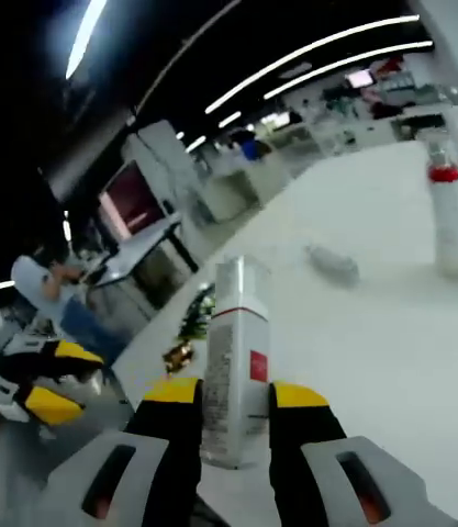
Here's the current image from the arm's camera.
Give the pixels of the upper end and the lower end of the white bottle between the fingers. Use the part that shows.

(243, 256) and (232, 468)

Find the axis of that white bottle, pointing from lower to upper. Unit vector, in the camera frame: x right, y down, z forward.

x=0.07, y=-0.80, z=0.60

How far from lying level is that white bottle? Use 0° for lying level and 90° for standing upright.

21 degrees

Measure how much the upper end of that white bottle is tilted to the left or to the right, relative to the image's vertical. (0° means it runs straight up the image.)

right by 3 degrees

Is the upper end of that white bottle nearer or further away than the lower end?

further away

